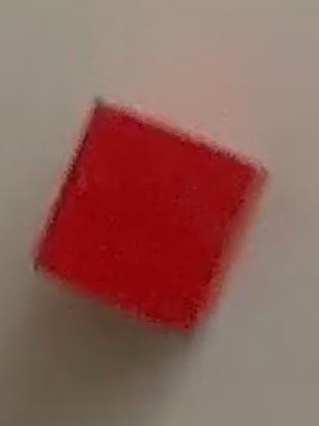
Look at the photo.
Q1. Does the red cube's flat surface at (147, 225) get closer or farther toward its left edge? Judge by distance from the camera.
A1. farther

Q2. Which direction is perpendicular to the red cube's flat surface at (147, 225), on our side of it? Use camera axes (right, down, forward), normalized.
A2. (-0.18, 0.02, -0.98)

